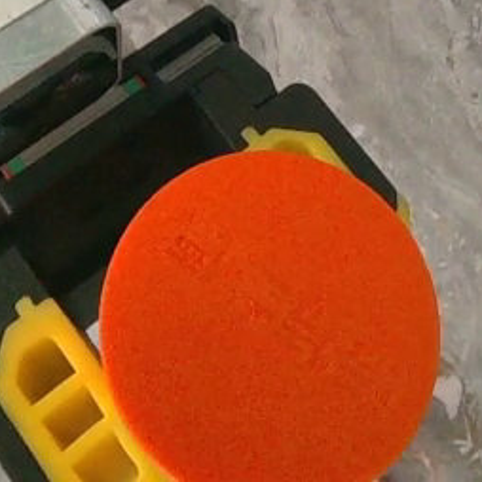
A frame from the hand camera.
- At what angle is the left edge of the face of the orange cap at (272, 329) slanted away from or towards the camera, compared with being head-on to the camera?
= towards by 7 degrees
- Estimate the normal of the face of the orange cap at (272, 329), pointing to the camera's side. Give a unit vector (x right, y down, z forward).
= (0.08, -0.18, -0.98)
